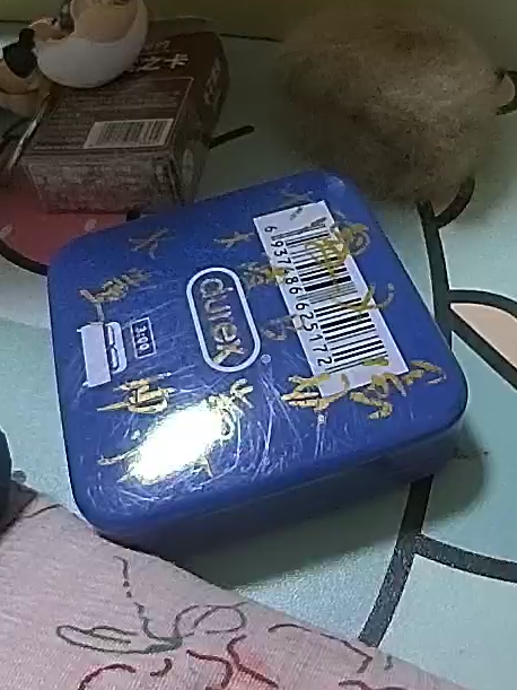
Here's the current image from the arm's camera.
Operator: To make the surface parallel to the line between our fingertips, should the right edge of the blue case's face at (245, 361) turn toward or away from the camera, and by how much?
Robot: Turn it away from the camera by 7 deg.
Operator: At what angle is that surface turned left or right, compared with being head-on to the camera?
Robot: Left by 12 deg.
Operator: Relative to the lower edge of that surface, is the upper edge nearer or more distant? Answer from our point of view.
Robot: More distant.
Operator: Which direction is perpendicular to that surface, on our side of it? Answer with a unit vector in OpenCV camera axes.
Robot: (-0.17, -0.53, -0.83)
